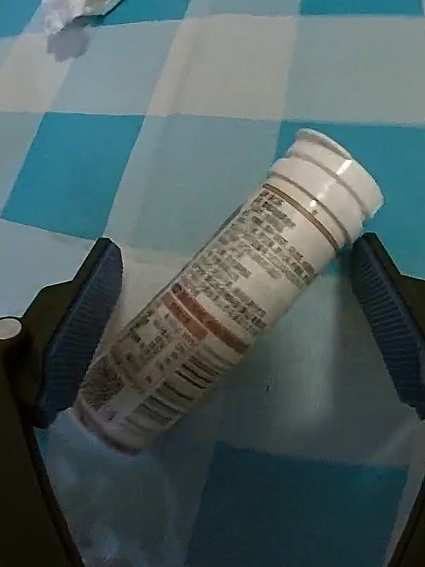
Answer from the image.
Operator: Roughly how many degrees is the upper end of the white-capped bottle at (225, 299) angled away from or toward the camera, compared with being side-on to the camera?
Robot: 4° toward the camera
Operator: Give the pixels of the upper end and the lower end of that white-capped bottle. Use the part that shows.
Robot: (347, 151) and (95, 436)
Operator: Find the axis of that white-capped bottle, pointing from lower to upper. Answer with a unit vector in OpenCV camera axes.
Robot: x=0.65, y=-0.76, z=-0.05
